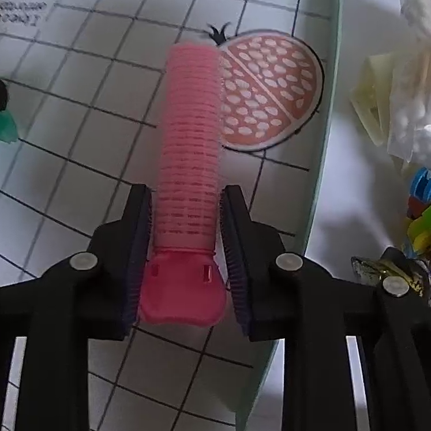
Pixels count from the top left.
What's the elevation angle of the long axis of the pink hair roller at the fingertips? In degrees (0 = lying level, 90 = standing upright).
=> 0°
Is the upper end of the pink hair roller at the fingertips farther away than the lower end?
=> yes
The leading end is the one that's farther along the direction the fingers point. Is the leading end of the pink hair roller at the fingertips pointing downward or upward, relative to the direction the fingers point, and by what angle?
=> 48° up
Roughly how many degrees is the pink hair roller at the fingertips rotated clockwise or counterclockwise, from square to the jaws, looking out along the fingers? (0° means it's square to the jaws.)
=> 4° CW
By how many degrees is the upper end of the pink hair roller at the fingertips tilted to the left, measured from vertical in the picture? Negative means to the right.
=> -3
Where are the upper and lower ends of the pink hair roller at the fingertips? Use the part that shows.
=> (194,43) and (181,325)
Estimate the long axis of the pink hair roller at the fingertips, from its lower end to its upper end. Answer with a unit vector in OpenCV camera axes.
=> [0.02, -0.99, 0.16]
